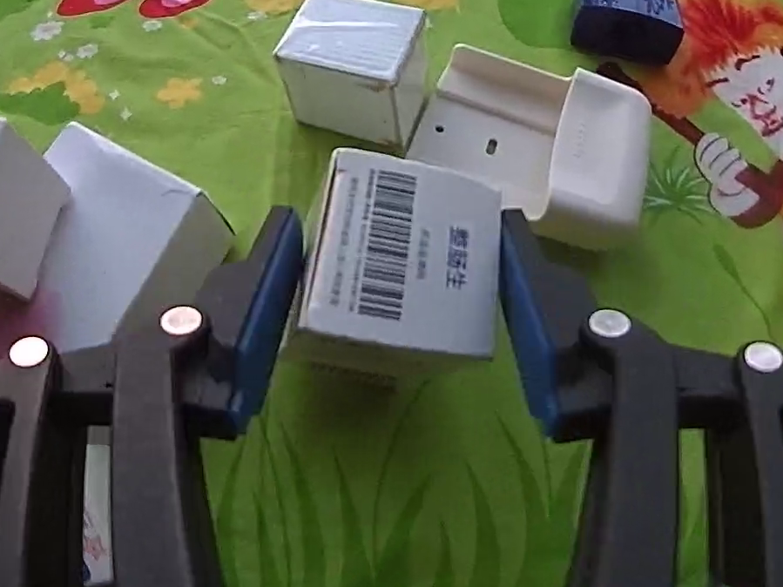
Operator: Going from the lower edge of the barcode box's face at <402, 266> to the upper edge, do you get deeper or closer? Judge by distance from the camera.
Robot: Deeper
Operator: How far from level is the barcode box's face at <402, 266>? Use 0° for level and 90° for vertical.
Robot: 12°
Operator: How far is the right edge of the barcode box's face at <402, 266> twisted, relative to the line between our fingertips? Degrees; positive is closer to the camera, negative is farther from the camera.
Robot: -10
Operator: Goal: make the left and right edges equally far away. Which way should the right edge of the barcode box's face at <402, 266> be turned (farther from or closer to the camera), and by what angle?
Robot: Turn it closer to the camera by 11°
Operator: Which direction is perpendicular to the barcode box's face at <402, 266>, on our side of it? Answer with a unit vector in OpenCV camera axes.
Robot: (0.17, -0.17, -0.97)
